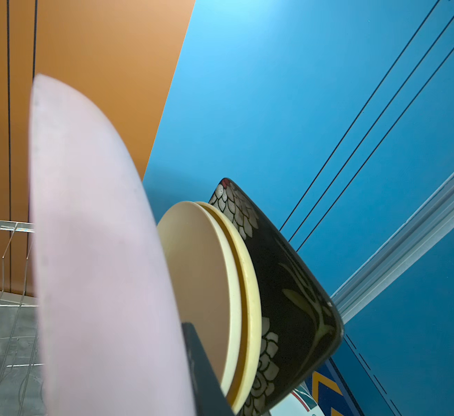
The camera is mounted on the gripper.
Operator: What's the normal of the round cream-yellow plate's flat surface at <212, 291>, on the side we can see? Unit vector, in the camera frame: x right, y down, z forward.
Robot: x=-0.79, y=-0.19, z=-0.58
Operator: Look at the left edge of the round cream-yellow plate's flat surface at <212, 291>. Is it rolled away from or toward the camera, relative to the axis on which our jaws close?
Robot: Away.
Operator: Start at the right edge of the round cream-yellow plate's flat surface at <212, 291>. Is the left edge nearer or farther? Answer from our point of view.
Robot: Farther.
